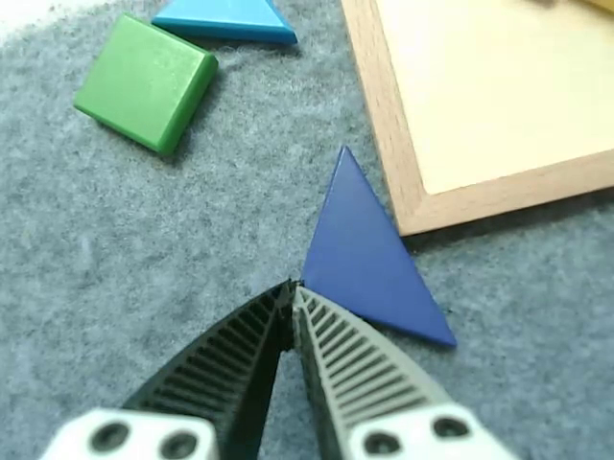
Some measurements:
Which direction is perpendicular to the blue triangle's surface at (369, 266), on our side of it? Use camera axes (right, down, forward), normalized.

[-0.15, -0.09, -0.98]

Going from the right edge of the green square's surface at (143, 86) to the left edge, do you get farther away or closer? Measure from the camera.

farther away

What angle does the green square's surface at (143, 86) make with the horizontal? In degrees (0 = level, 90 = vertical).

1 deg

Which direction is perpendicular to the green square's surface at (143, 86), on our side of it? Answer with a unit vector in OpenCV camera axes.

[-0.14, -0.04, -0.99]

